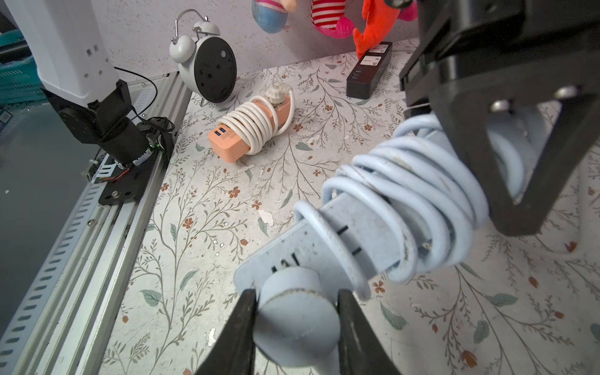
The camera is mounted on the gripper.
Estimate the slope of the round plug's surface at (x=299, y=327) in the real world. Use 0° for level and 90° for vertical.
45 degrees.

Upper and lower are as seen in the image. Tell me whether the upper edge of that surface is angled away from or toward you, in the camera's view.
Toward me.

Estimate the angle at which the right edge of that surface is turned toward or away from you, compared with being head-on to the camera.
Away from me by 1 degree.

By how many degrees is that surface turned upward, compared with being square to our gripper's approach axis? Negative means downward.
18

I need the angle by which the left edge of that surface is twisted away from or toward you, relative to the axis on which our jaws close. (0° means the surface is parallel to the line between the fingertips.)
Toward me by 1 degree.

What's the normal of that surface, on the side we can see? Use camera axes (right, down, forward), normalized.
(0.02, 0.16, -0.99)

